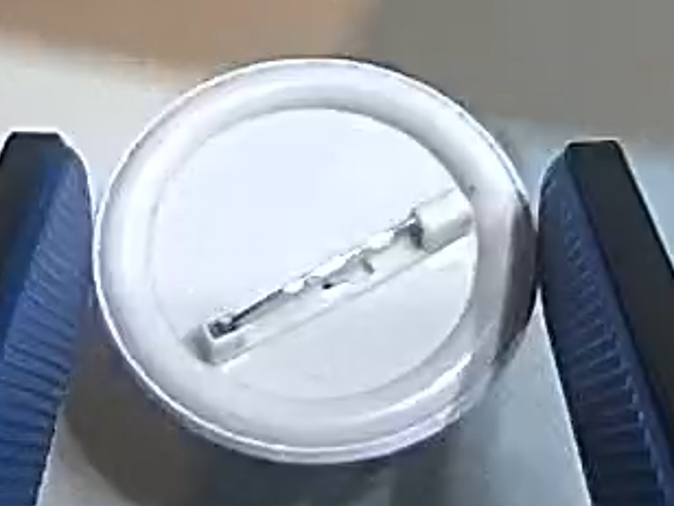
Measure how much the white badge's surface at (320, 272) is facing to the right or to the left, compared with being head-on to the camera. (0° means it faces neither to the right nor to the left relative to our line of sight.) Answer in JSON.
{"direction": "right", "degrees": 1}
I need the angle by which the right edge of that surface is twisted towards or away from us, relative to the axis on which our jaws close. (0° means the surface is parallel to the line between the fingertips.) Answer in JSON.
{"direction": "away", "degrees": 1}
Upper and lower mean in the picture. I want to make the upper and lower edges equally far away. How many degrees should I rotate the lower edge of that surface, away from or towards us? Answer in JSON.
{"turn": "away", "degrees": 22}
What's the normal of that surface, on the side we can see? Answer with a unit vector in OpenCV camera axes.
(0.03, -0.40, -0.92)
